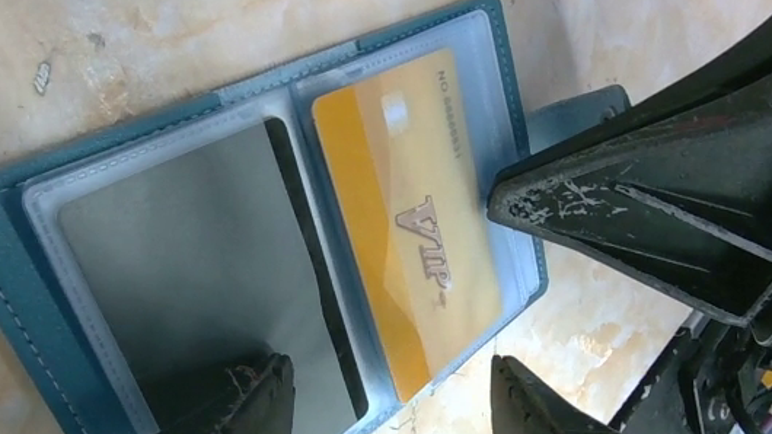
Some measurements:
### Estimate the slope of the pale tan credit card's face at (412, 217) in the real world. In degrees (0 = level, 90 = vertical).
0°.

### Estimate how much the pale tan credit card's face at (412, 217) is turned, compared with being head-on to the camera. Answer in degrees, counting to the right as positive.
43

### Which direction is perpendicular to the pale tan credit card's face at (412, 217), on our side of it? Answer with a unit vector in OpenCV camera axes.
(0.65, 0.07, -0.75)

